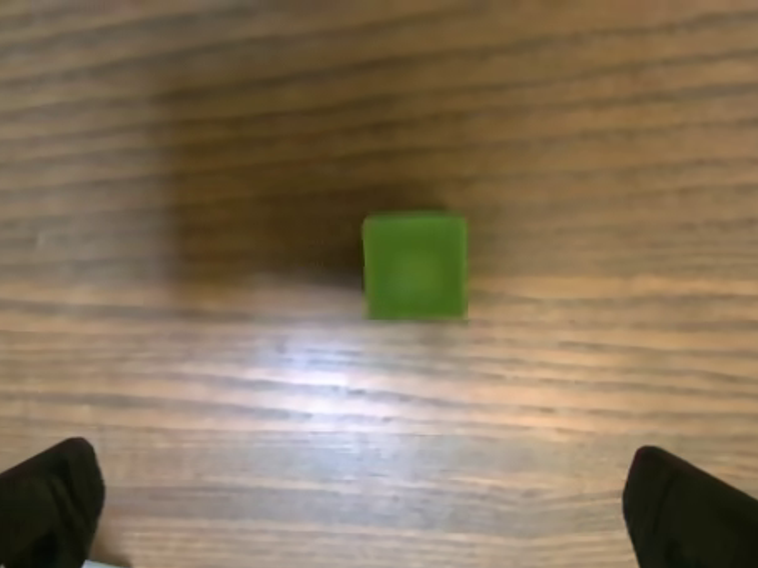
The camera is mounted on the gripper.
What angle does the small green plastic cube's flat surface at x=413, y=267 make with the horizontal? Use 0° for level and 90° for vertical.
3 deg.
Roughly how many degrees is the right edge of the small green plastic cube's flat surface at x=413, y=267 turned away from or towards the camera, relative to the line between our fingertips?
Towards the camera by 4 deg.
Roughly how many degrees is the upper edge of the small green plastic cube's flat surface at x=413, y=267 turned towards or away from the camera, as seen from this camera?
Towards the camera by 7 deg.
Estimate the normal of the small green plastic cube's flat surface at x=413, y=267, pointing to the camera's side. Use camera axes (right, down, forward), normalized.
(-0.05, 0.15, -0.99)
